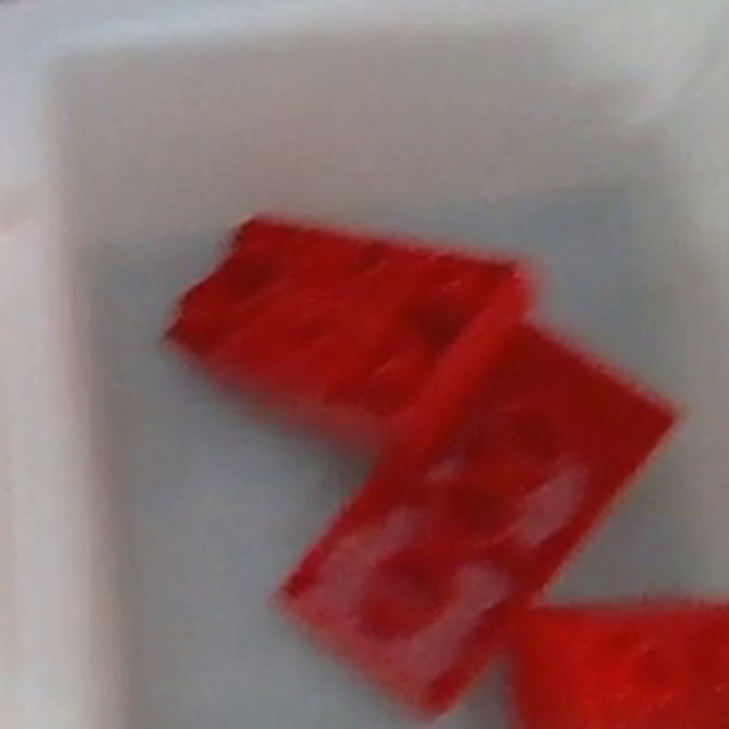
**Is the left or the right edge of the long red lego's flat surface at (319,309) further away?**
The left edge.

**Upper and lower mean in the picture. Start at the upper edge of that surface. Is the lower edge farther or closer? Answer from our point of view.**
Closer.

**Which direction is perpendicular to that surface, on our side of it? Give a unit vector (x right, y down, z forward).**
[-0.49, -0.51, -0.71]

